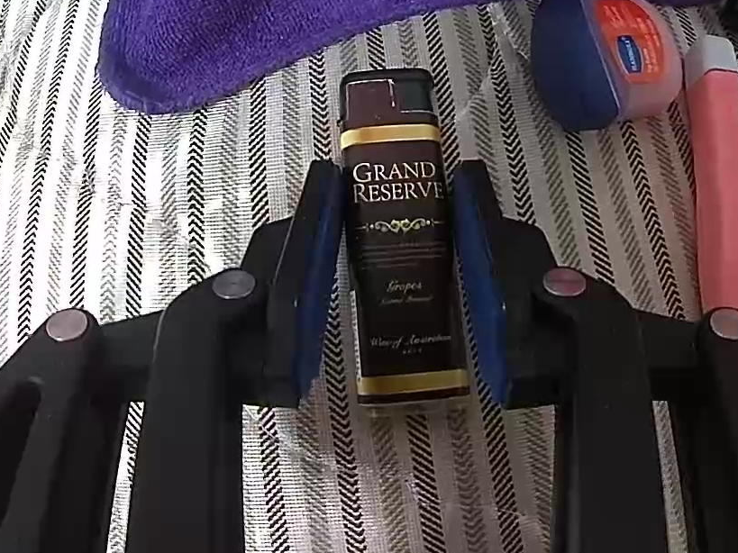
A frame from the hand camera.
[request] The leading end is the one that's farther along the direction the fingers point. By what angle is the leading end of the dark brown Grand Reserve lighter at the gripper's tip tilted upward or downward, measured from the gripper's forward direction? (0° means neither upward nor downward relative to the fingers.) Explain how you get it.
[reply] Ends: upper (384, 69); lower (416, 403)
Axis, lower to upper (right, down, forward): x=-0.07, y=-0.99, z=0.10
Fingers: x=0.03, y=-0.64, z=0.77
Result: Upward by 44°
